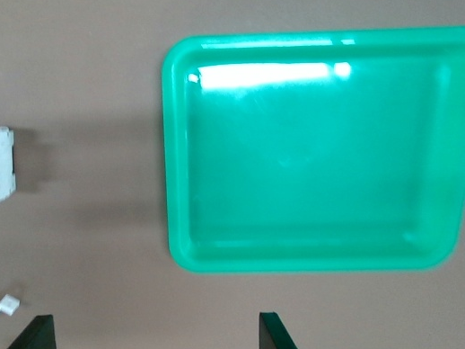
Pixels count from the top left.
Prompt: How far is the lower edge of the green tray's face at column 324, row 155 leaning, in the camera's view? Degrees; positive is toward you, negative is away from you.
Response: -11

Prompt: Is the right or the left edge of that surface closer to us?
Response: Left.

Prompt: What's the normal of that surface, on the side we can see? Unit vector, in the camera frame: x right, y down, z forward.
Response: x=0.11, y=0.23, z=-0.97

